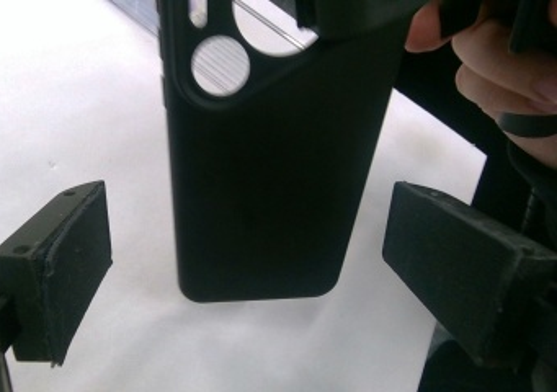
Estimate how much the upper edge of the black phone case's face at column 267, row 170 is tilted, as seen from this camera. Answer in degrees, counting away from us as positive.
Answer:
-30
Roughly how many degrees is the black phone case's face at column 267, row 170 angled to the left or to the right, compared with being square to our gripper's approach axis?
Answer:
To the right by 5°
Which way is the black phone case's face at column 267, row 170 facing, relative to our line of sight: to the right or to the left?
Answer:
To the right
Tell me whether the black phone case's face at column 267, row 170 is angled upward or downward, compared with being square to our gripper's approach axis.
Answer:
Downward
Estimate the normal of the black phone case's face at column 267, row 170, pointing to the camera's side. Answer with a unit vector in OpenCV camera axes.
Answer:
x=0.24, y=0.55, z=-0.80
